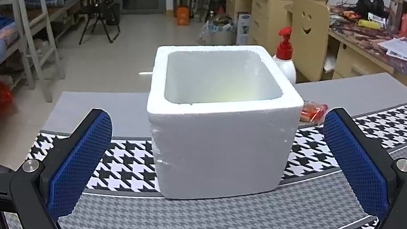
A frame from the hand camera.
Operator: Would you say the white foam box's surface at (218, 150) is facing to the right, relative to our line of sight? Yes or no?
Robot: yes
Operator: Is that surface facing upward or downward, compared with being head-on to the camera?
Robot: down
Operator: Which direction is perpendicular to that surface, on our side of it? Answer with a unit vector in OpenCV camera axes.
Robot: x=0.09, y=0.61, z=-0.79
